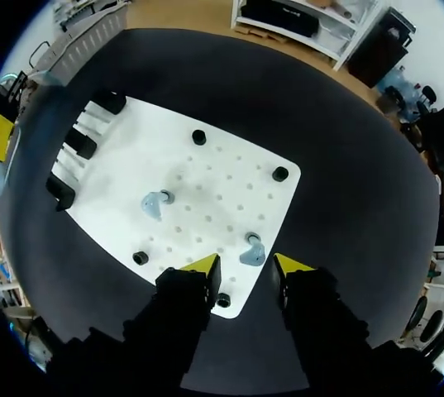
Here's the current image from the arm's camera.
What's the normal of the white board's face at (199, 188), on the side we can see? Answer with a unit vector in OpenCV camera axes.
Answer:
x=-0.01, y=-0.14, z=-0.99
